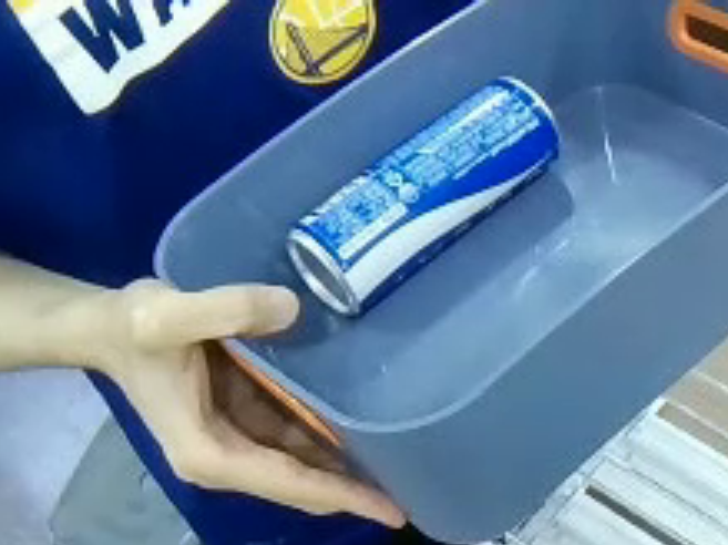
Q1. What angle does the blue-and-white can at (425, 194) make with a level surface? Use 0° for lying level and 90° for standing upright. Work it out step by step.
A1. Ends: right (549, 109); left (305, 284)
Axis, left to right (right, down, forward): x=0.76, y=-0.59, z=0.27
Up: x=-0.32, y=-0.64, z=-0.70
Result: 3 degrees.

